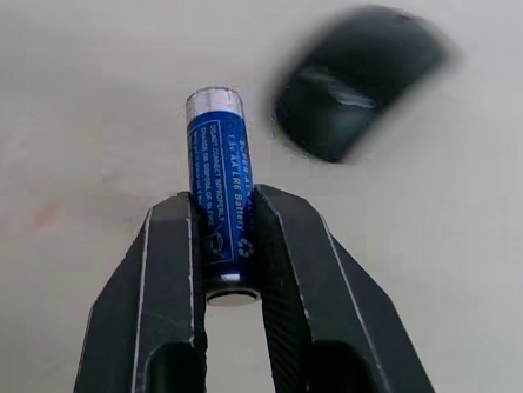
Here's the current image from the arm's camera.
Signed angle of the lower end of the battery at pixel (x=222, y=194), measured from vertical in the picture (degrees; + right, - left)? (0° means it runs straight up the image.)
5
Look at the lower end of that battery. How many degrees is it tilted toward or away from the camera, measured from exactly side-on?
35° toward the camera
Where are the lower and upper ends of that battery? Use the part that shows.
(x=231, y=304) and (x=212, y=87)
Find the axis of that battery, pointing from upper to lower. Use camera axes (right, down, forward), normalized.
x=0.12, y=0.84, z=-0.53
